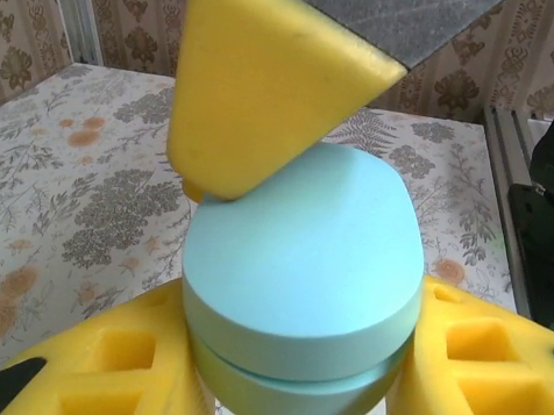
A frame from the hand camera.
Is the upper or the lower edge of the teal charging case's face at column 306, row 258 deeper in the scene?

the upper edge

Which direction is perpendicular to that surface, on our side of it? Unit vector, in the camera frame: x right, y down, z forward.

x=-0.02, y=-0.75, z=-0.66

